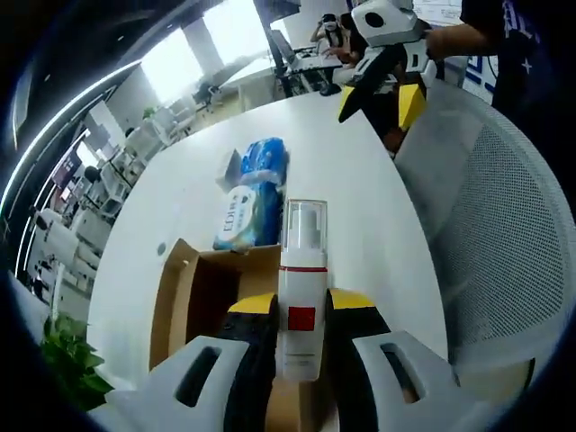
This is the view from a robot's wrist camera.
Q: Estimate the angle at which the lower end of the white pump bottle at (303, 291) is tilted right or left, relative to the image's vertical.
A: left by 3 degrees
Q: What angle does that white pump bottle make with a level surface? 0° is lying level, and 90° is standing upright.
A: 22 degrees
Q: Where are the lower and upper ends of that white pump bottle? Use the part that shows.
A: (297, 381) and (307, 199)
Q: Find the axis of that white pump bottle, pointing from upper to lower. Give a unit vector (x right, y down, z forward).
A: [-0.06, 0.98, -0.19]
